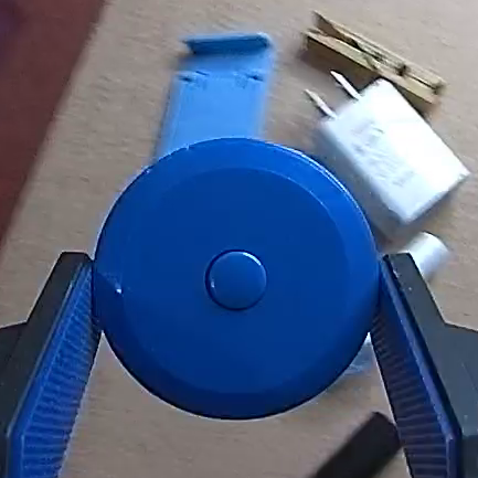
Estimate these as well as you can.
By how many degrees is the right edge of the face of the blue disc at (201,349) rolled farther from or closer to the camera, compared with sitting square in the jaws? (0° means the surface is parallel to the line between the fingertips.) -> Closer by 2°
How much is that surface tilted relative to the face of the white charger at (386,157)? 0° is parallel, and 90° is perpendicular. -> 12°
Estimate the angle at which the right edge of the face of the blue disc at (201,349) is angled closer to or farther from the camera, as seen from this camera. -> Closer by 5°
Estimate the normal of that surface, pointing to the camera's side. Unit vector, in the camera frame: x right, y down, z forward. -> [-0.02, -0.07, -1.00]
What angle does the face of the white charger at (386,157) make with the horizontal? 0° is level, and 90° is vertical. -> 1°
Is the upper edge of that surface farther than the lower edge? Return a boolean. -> True
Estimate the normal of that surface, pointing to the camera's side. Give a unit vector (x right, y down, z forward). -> [-0.01, -0.27, -0.96]
